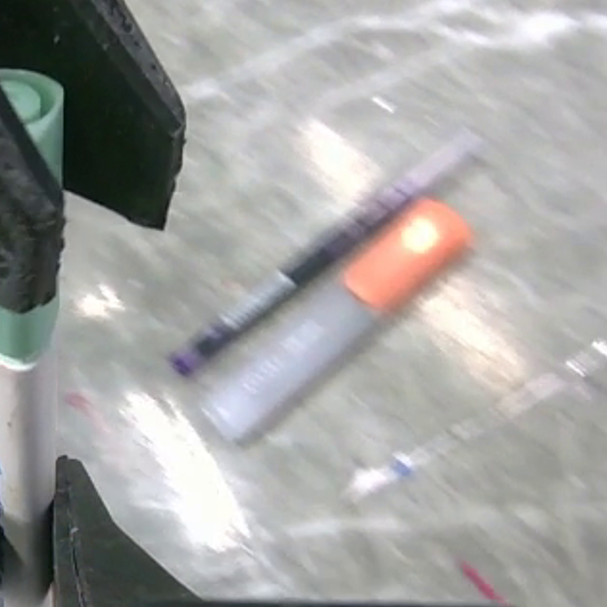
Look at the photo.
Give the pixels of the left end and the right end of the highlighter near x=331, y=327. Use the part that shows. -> x=219, y=430 and x=455, y=212
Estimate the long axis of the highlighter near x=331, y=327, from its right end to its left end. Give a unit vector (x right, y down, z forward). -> [-0.71, 0.70, 0.03]
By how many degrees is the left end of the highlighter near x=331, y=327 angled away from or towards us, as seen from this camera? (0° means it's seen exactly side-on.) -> Away from us by 2°.
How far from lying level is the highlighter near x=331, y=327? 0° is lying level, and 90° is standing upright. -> 6°.
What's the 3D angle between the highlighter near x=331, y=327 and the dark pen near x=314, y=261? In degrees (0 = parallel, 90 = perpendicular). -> 9°.
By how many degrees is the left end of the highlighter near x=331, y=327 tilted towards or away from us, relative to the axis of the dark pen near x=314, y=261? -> Away from us by 6°.
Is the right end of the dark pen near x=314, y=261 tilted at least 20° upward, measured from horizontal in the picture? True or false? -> True.
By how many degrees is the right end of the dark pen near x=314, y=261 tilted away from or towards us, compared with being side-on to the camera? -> Away from us by 6°.
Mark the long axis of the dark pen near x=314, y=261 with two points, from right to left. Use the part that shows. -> x=476, y=136 and x=175, y=369
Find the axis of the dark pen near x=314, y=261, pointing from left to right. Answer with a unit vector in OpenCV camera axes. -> [0.78, -0.62, 0.06]
